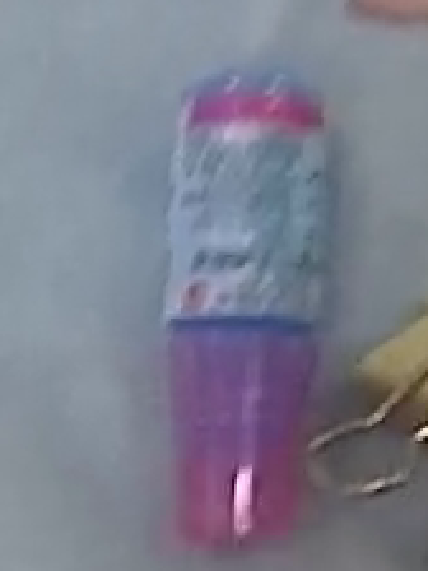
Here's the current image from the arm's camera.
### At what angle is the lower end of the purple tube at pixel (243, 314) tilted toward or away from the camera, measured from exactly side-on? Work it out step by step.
Ends: lower (227, 550); upper (263, 78)
Axis, upper to lower (right, down, forward): [-0.07, 0.99, -0.10]
Result: 5 deg toward

